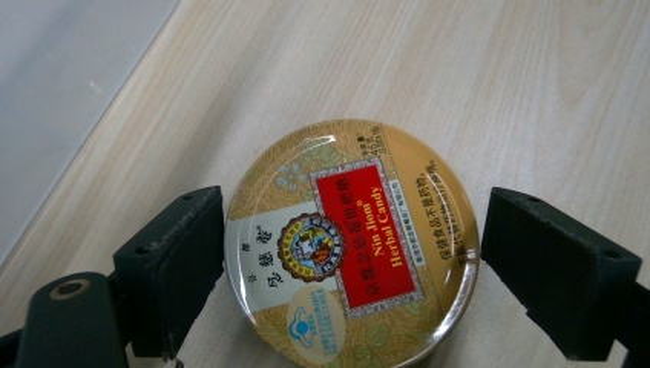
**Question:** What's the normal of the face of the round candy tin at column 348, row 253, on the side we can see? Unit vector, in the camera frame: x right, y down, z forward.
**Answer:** x=0.02, y=-0.24, z=-0.97

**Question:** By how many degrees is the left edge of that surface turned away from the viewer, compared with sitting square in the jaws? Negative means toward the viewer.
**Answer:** -1

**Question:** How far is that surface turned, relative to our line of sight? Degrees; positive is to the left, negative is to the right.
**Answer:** -5

